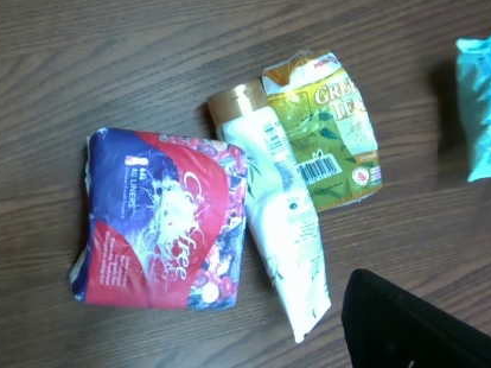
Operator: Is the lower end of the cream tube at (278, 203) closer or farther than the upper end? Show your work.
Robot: Ends: lower (318, 339); upper (243, 84)
Axis, upper to lower (right, down, forward): [0.26, 0.96, 0.08]
Result: farther
